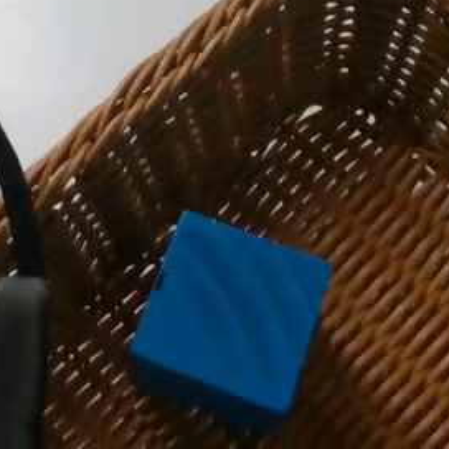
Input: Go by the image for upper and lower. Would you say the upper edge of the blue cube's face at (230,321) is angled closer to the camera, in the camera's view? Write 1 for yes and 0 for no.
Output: 0
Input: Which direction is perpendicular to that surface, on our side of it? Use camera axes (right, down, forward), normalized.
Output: (0.01, -0.35, -0.94)
